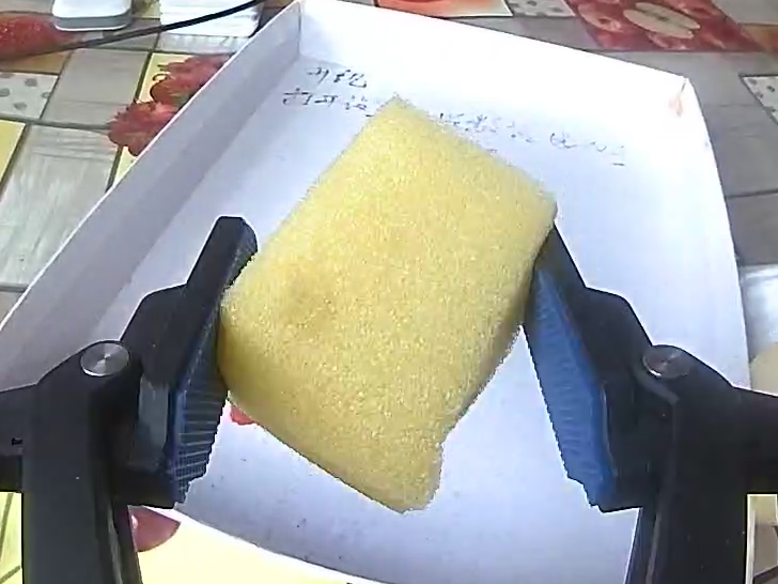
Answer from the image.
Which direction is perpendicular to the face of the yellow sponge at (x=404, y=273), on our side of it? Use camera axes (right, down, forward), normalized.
(0.14, -0.33, -0.93)
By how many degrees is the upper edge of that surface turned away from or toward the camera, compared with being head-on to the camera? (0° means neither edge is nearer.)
Away from the camera by 21 deg
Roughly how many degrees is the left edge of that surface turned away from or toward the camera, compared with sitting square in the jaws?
Toward the camera by 7 deg
